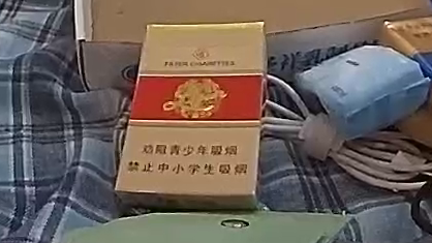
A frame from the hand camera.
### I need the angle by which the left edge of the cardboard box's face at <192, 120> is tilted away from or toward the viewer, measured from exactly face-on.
away from the viewer by 9°

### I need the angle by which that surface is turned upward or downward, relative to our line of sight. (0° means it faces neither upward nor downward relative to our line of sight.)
upward by 26°

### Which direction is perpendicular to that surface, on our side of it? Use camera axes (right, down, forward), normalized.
(-0.12, -0.43, -0.89)

